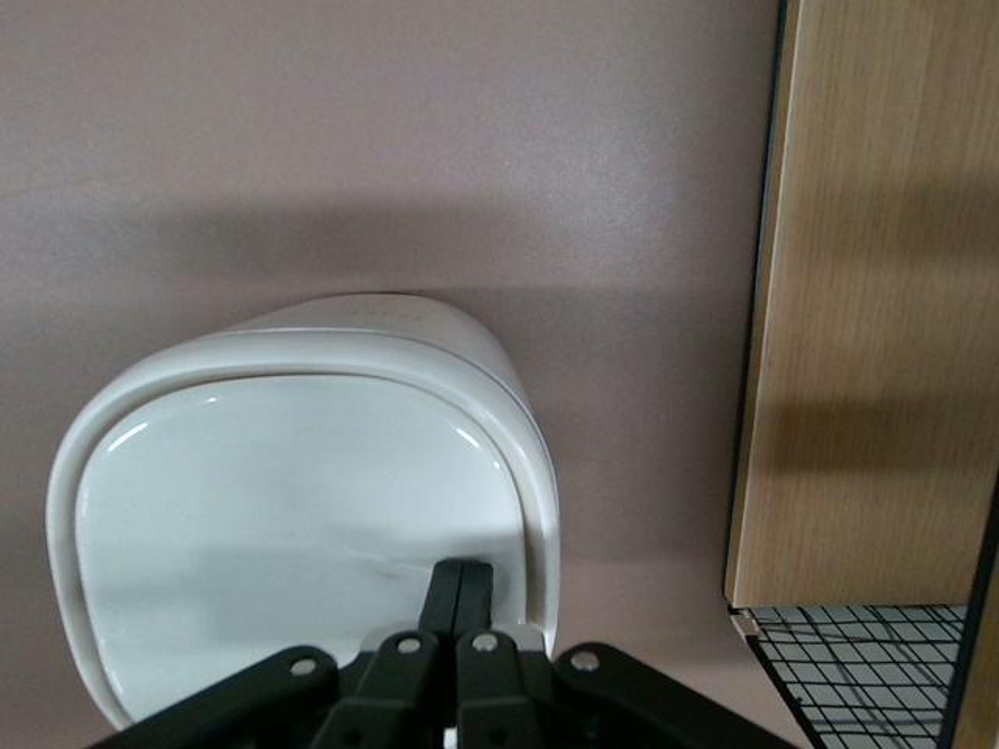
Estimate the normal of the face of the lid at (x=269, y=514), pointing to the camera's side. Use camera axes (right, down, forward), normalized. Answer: (0.02, 0.22, -0.97)
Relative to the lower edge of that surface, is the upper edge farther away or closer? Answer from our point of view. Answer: closer
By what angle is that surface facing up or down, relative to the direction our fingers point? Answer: 6 deg down
